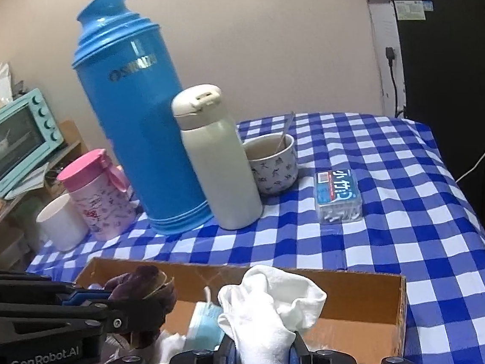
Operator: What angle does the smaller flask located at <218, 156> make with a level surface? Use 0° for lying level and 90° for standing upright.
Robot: 90 degrees
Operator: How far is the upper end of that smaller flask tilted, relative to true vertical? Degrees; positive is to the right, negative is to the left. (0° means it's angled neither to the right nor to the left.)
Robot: 0
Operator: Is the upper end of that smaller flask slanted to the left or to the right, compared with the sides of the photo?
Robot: To the left
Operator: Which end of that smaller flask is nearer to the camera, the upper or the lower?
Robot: The upper end
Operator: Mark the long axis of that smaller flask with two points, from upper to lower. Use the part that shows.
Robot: <191, 86> and <244, 226>
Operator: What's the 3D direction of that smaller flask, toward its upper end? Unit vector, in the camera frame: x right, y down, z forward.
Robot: [-0.29, -0.84, -0.46]
